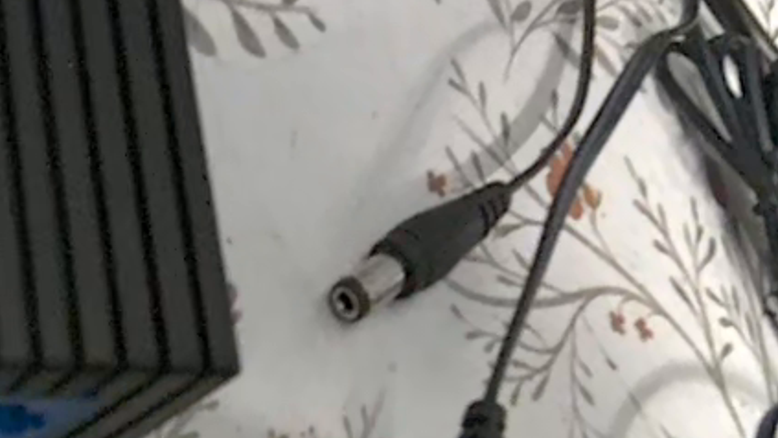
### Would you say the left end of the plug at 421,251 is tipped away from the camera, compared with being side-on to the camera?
no

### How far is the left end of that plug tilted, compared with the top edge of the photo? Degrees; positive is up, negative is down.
-34

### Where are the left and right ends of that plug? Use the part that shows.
331,312 and 513,189

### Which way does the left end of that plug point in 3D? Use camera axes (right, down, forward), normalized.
x=-0.66, y=0.39, z=-0.64

